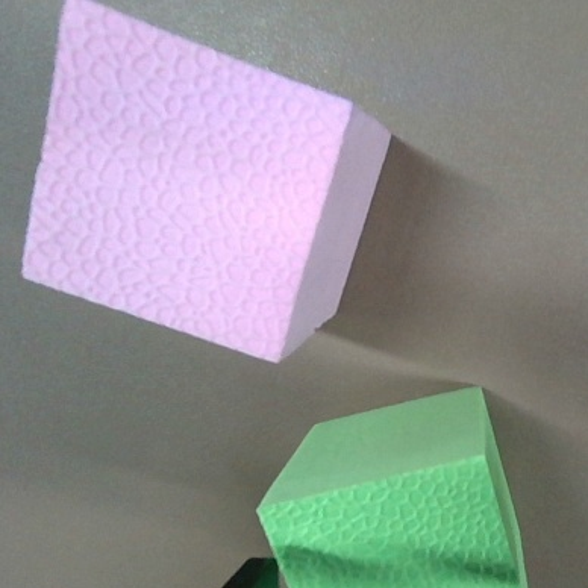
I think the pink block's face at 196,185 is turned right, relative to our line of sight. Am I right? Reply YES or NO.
NO
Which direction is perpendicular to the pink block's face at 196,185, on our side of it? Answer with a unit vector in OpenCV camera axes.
(-0.29, 0.14, -0.95)
